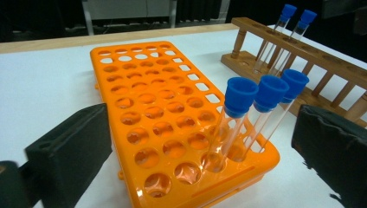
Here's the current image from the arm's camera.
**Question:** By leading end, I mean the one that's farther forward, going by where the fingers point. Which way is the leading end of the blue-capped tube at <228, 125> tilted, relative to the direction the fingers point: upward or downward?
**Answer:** down

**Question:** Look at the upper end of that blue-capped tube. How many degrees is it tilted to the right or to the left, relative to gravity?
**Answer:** 0°

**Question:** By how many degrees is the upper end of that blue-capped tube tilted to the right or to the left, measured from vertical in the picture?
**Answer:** right by 21°

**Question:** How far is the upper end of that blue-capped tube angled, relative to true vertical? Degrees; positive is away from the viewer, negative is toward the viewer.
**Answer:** -2

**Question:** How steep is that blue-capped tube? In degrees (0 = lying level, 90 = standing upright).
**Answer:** 88°

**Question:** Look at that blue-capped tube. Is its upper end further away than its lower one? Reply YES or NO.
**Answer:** NO

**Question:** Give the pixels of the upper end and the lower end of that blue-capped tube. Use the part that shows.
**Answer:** <246, 78> and <210, 171>

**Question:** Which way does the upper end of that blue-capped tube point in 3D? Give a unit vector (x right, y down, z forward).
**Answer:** x=0.09, y=-0.74, z=-0.67

